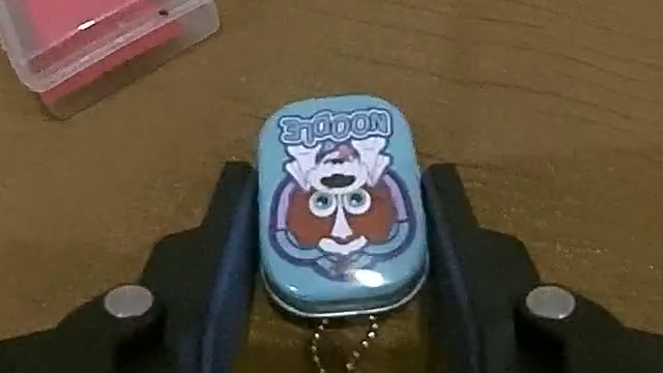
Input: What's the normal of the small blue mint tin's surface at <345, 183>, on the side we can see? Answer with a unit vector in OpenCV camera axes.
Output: (-0.04, -0.40, -0.92)
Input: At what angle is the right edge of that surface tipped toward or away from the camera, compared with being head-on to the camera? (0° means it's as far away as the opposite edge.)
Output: 1° toward.
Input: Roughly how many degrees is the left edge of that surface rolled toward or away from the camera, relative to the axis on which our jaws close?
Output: 2° away.
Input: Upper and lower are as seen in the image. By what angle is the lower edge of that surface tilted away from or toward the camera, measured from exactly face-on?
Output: 24° toward.
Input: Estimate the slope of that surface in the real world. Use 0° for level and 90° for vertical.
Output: 1°.
